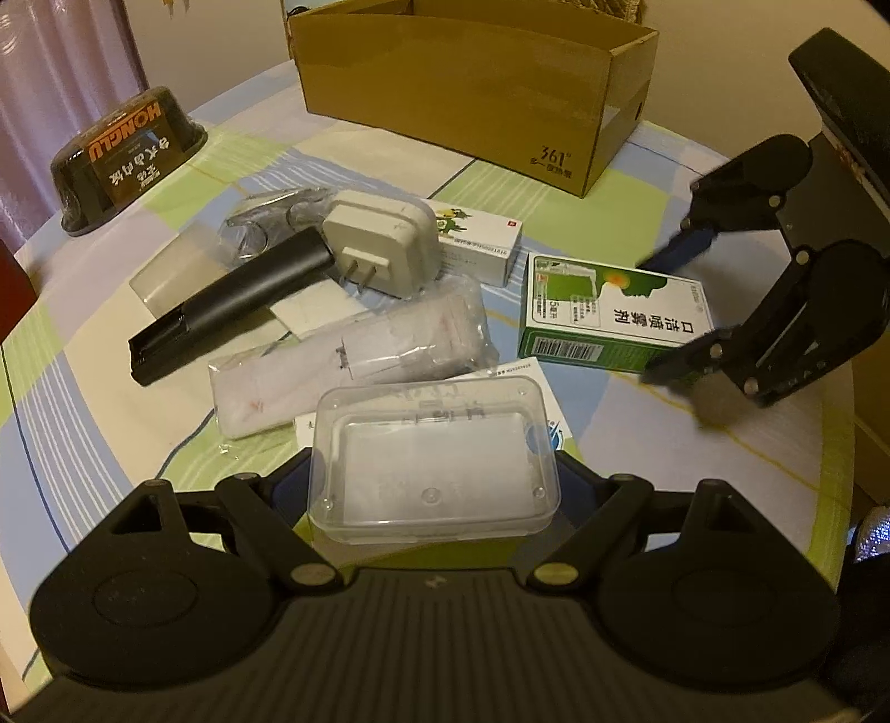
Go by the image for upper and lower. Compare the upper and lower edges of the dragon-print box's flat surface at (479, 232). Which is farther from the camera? upper
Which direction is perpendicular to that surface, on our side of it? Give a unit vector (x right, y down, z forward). x=0.00, y=-0.52, z=-0.85
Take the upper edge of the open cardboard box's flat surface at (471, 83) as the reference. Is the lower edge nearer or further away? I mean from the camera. further away
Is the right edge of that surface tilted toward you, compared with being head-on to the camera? yes
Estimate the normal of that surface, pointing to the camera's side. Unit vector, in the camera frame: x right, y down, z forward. x=-0.56, y=0.72, z=-0.41
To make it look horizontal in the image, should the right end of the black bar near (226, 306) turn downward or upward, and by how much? turn it down by 33°
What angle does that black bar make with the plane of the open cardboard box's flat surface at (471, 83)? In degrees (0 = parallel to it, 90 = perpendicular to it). 66°
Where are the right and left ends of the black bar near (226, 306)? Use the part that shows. (328, 244) and (130, 374)
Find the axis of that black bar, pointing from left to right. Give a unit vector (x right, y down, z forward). x=0.84, y=-0.51, z=0.17
